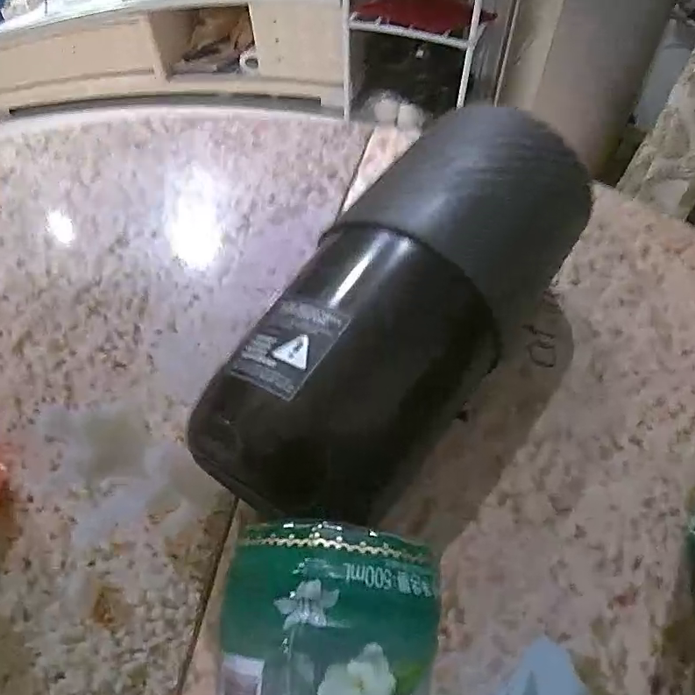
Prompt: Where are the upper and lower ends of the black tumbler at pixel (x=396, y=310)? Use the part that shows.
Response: (x=537, y=120) and (x=259, y=512)

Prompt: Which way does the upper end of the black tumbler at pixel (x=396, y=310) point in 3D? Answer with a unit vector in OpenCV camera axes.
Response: [0.53, -0.78, 0.33]

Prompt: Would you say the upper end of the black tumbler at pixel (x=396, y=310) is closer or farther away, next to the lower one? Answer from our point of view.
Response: farther away

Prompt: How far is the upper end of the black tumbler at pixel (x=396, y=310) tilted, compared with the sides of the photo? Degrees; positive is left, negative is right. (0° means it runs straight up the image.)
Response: -35

